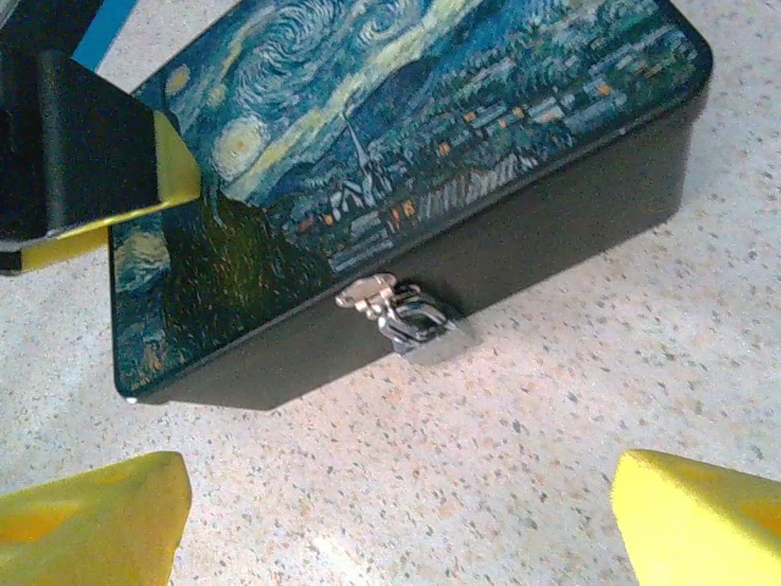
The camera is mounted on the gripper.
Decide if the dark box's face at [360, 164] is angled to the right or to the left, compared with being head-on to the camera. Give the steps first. Normal (right, down, forward): [-0.44, -0.27, -0.85]
Result: Left.
